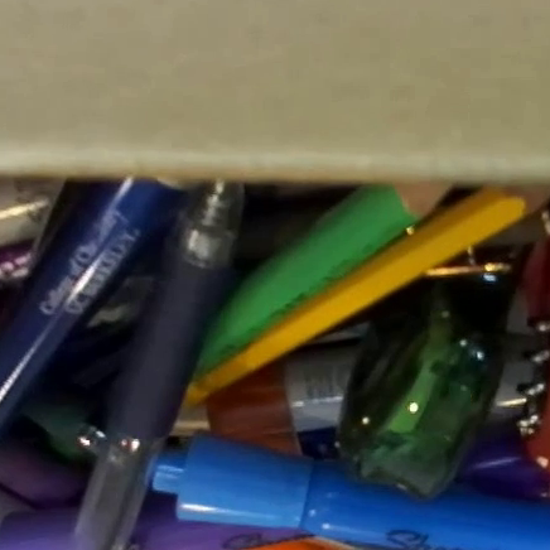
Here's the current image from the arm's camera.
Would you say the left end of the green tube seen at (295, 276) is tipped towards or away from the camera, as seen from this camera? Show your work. Ends: left (185, 364); right (400, 193)
Axis, right to left (right, down, forward): [-0.55, 0.48, 0.68]
Result: away
